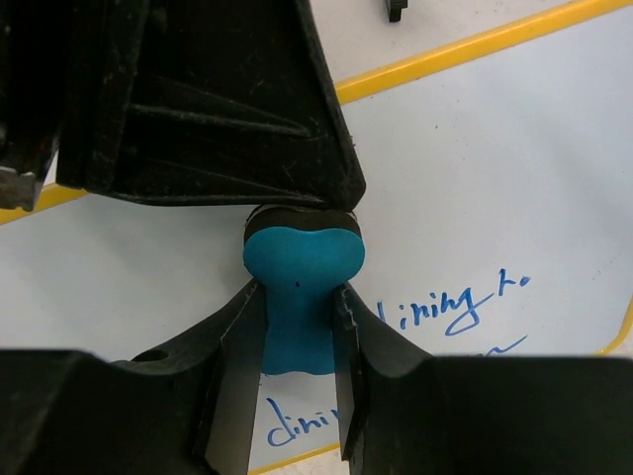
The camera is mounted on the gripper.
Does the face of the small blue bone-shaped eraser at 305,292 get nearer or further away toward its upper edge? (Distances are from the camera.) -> nearer
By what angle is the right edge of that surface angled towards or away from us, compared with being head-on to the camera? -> 3 degrees away from us
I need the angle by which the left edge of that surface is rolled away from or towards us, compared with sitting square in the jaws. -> 4 degrees towards us
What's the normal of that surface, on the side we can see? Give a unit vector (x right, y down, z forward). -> (0.07, 0.53, -0.85)
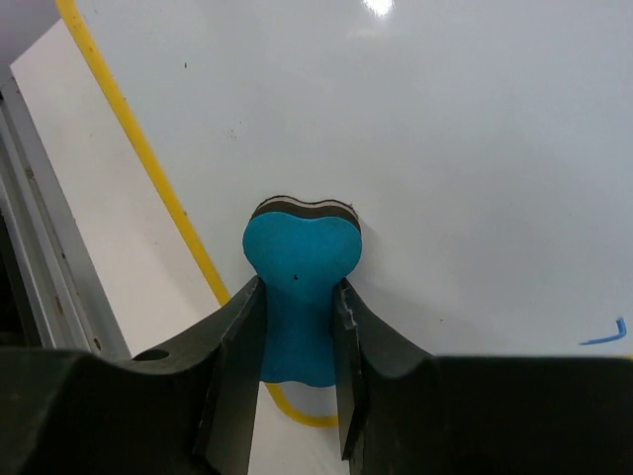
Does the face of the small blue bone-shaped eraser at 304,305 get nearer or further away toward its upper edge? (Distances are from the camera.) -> nearer
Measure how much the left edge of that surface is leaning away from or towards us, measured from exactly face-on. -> 0 degrees
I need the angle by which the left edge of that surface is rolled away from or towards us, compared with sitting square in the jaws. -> 2 degrees towards us
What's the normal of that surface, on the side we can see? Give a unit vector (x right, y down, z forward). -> (0.03, 0.37, -0.93)
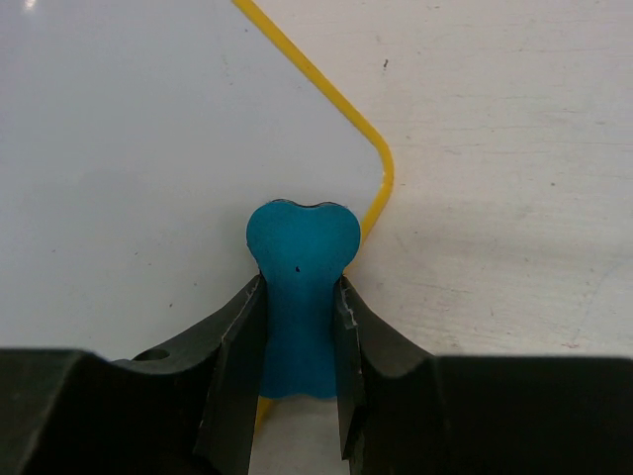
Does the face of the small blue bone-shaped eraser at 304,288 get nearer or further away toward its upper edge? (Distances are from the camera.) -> nearer
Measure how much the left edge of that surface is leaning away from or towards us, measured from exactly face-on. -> 1 degree towards us
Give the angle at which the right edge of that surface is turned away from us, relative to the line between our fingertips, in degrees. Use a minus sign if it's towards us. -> 3
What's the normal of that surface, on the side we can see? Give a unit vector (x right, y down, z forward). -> (0.05, 0.25, -0.97)
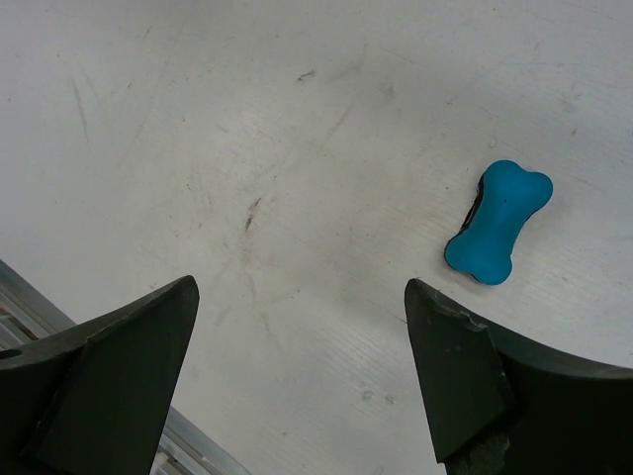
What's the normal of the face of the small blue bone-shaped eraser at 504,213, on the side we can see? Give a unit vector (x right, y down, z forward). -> (-0.28, -0.08, -0.96)
